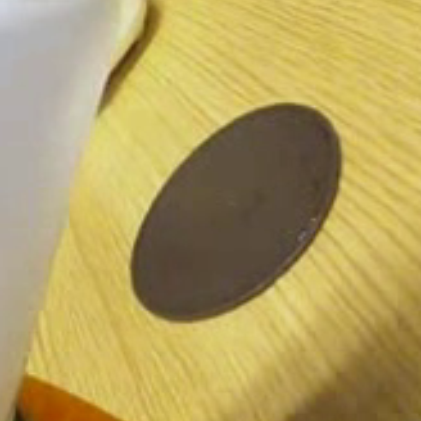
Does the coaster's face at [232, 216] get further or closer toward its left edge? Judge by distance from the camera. Further.
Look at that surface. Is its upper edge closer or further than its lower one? Further.
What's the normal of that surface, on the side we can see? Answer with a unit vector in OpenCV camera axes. [-0.63, -0.48, -0.61]
